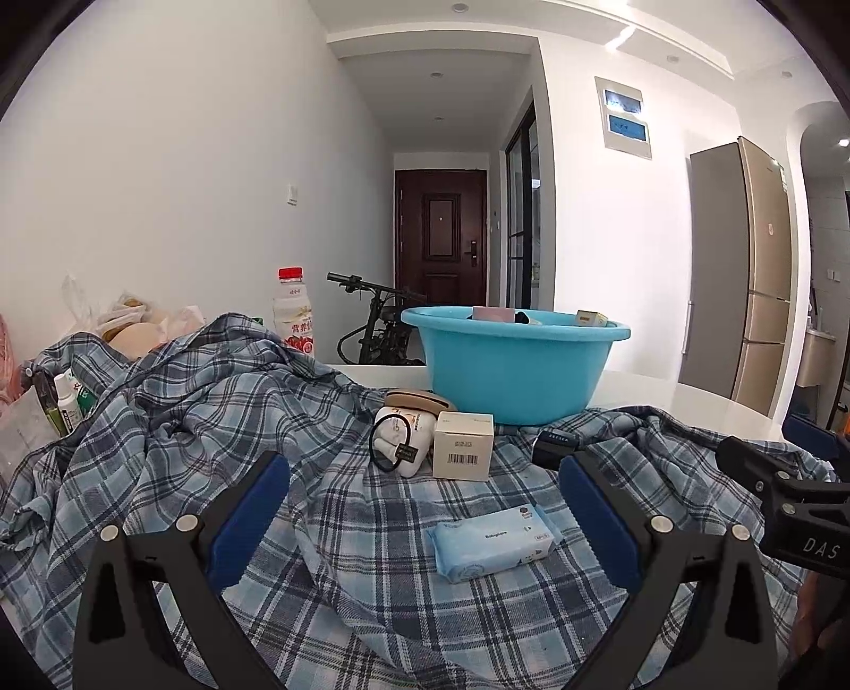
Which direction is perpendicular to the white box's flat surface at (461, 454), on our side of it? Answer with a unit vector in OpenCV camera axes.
[-0.15, 0.23, -0.96]
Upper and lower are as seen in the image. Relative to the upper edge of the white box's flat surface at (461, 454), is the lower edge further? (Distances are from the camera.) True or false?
True
